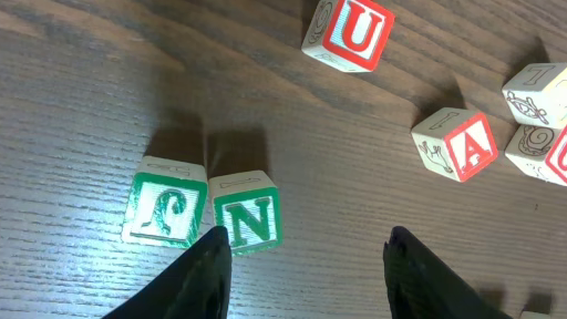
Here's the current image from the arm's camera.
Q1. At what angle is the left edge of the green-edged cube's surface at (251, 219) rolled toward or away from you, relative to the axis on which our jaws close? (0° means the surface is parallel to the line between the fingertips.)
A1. 18° toward me

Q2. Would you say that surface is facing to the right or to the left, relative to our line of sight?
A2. to the right

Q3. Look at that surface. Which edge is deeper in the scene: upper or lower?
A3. the lower edge

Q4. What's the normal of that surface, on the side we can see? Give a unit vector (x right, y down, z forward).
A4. (0.26, 0.22, -0.94)

